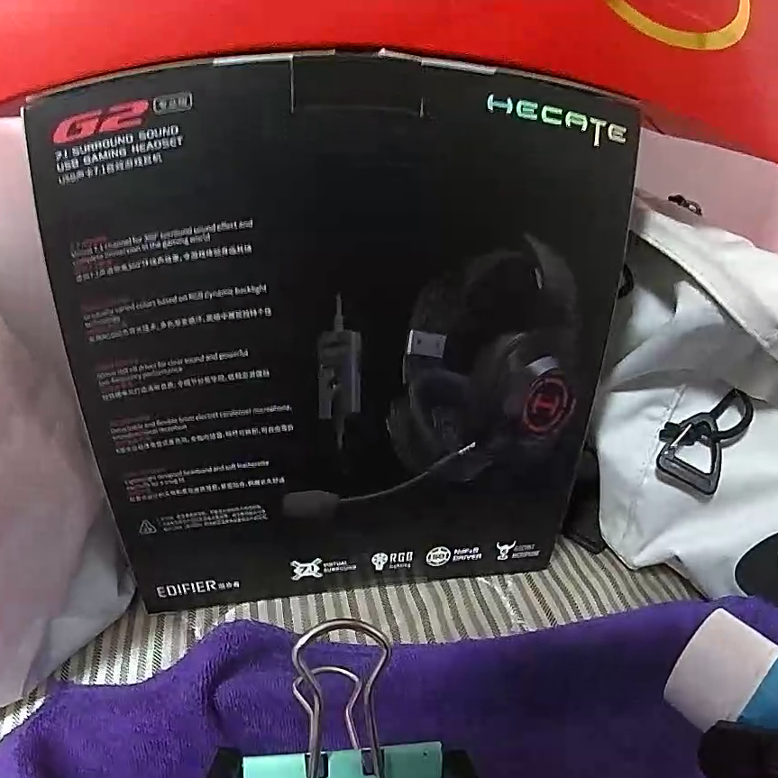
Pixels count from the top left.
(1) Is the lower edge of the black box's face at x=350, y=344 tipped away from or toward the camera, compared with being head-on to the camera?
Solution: Away
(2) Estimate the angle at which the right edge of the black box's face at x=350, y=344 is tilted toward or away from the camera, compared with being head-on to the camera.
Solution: Away by 10°
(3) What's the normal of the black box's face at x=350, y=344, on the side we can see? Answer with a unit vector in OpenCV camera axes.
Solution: (0.22, 0.41, -0.89)
